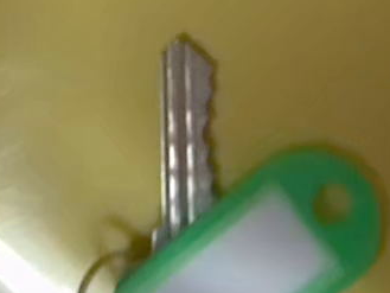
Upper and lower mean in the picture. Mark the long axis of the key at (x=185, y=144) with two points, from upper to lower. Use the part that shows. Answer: (x=187, y=37) and (x=183, y=251)
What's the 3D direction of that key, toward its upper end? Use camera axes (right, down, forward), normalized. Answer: x=0.02, y=-0.99, z=-0.17
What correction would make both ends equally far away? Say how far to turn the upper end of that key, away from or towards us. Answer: turn it away from us by 10°
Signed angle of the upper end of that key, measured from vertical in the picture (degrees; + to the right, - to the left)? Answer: 1
